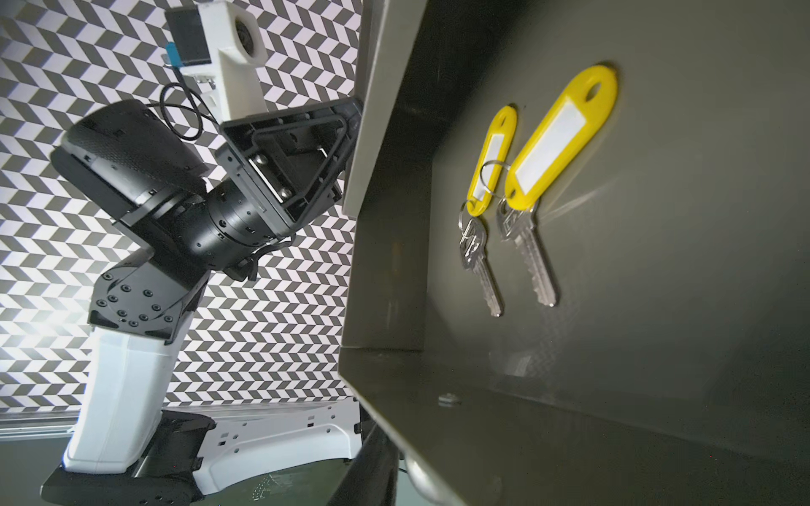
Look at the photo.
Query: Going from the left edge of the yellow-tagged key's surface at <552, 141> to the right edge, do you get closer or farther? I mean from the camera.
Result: closer
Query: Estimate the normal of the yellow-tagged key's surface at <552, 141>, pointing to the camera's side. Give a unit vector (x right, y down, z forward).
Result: (-0.93, 0.14, -0.34)
